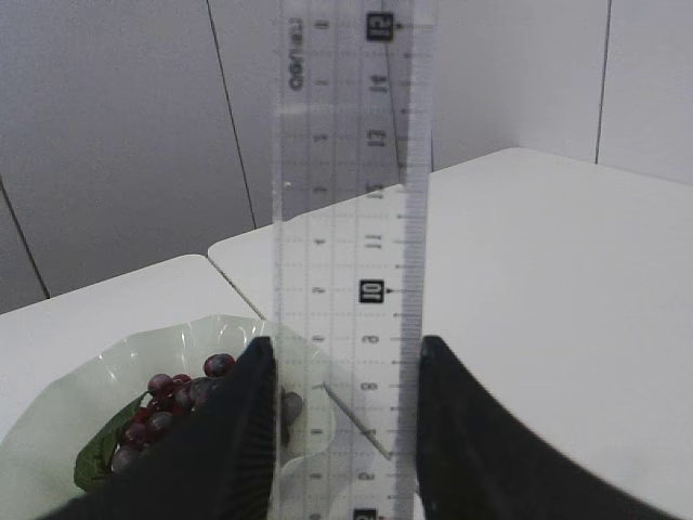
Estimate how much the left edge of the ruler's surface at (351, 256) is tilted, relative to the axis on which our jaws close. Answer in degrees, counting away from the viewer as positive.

1

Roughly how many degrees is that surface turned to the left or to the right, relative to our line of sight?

0°

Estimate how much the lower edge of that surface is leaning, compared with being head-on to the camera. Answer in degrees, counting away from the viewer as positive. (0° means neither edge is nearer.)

9

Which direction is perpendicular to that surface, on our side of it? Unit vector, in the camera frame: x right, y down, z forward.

(0.00, 0.16, -0.99)

